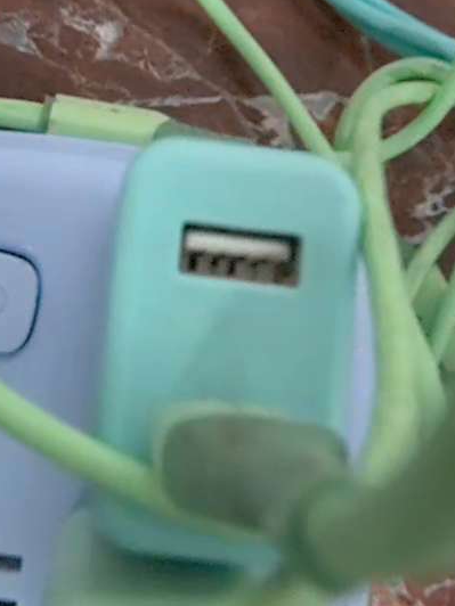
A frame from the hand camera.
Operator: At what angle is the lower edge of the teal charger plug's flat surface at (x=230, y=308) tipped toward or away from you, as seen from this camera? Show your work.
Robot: Normal (right, down, forward): [0.08, -0.03, -1.00]
Result: Toward by 2°
